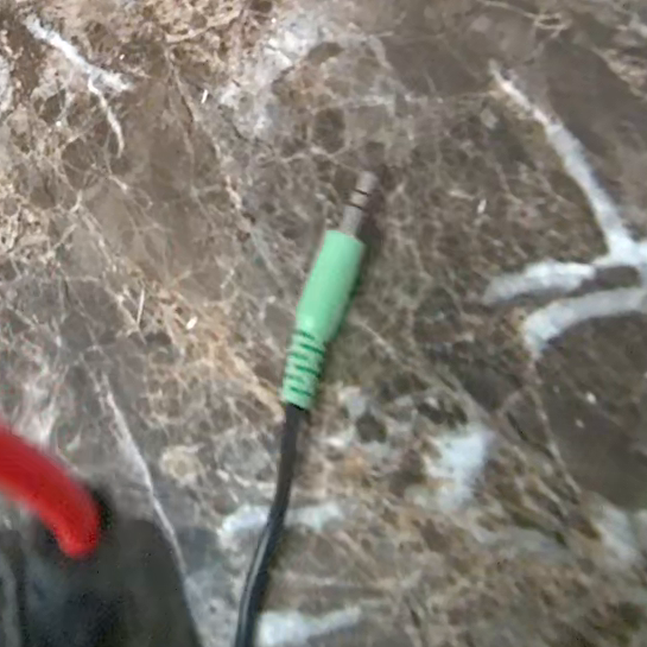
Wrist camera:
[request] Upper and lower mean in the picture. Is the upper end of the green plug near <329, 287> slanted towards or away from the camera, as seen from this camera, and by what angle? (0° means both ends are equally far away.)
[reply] 17 degrees away.
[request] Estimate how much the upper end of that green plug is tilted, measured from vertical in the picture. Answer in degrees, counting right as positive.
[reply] 19
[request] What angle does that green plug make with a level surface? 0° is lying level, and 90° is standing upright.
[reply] 3 degrees.
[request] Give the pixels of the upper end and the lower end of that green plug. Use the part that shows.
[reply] <368, 171> and <289, 405>
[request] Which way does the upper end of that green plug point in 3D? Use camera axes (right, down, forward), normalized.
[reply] x=0.35, y=-0.91, z=0.24
